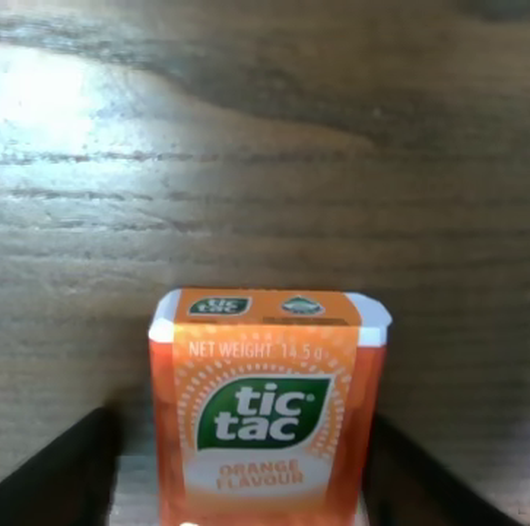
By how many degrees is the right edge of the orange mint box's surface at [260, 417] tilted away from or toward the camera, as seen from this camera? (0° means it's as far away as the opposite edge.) 6 degrees away
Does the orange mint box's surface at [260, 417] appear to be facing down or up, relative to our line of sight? down
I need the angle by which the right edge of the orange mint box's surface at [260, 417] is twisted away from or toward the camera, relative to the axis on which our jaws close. 6 degrees away
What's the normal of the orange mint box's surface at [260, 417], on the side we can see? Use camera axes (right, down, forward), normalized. [0.11, 0.29, -0.95]
